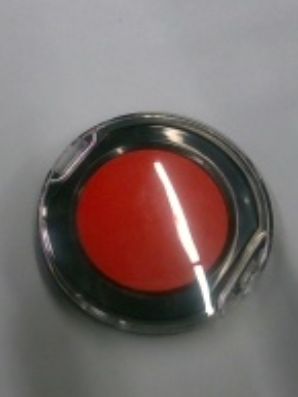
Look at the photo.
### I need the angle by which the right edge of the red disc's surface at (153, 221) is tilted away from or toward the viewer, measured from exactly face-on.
5° away

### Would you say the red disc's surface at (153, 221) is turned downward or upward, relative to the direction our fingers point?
Up

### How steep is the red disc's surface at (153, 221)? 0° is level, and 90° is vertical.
2°

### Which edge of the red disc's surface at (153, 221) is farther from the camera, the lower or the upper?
Upper

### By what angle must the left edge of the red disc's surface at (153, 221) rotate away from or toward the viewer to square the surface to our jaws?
Turn it 3° toward the viewer

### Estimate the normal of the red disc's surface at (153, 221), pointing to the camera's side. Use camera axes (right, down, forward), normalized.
[0.07, -0.37, -0.93]

